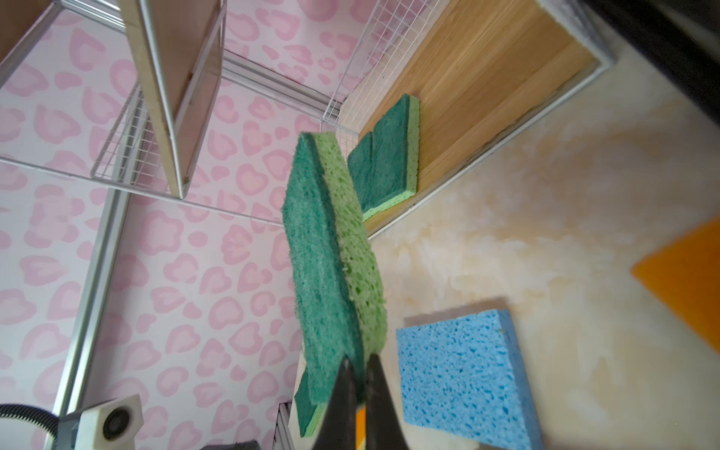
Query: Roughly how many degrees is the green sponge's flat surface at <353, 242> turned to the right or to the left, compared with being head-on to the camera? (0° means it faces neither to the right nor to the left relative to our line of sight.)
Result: 19 degrees right
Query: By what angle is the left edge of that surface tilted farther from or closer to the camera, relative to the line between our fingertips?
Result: 17 degrees closer
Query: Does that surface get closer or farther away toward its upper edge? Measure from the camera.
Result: farther away
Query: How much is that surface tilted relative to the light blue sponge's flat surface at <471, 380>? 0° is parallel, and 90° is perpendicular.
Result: 80 degrees
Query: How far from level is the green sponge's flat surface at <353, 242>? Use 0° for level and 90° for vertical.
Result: 80 degrees
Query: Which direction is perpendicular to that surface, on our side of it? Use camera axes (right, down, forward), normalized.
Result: [0.31, -0.53, -0.79]
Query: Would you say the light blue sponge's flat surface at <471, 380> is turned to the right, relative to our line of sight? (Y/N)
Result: N
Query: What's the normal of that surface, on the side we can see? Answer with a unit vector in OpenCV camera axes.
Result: [-0.88, -0.18, -0.44]
